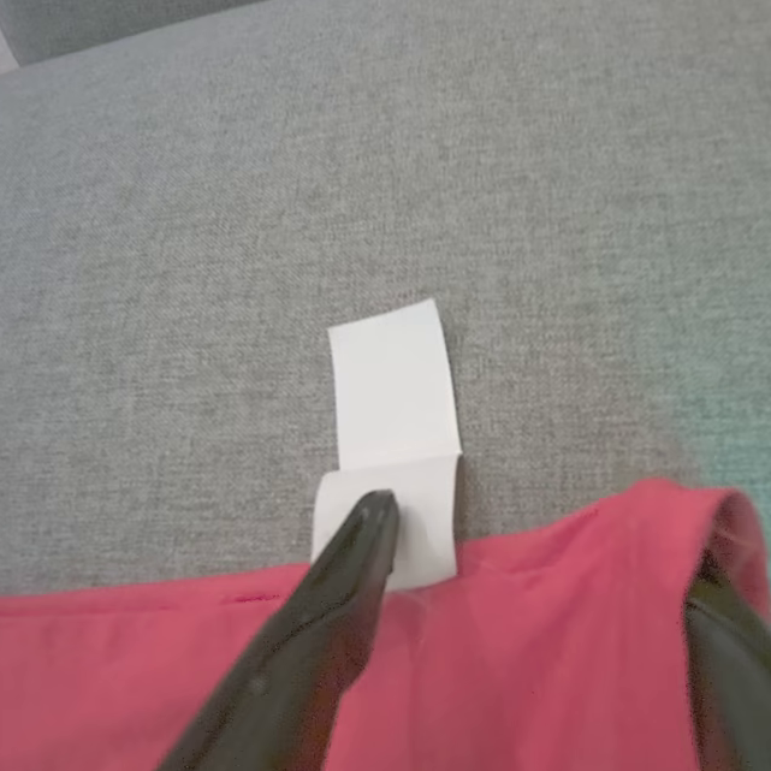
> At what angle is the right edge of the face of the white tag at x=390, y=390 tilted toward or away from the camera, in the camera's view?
Toward by 24°
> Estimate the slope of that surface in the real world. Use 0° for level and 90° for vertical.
1°
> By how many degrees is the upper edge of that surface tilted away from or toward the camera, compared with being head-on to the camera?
Away by 27°
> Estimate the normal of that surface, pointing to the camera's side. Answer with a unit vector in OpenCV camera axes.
[-0.37, -0.43, -0.82]
